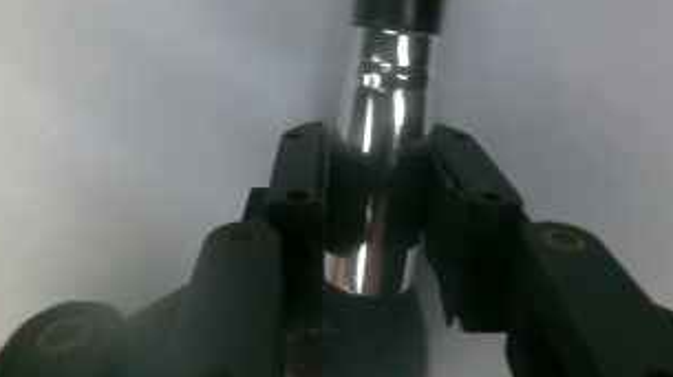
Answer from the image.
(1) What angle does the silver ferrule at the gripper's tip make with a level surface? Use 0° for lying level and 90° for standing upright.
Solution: 1 degree
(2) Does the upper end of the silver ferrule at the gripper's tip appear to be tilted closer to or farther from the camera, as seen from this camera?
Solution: closer
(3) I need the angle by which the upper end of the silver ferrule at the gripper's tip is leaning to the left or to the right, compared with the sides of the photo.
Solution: 1 degree right
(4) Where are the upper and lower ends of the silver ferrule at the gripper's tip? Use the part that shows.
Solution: (386,29) and (381,295)
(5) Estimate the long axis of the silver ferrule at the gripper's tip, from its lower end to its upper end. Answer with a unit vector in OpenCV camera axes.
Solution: x=-0.01, y=-0.93, z=-0.37
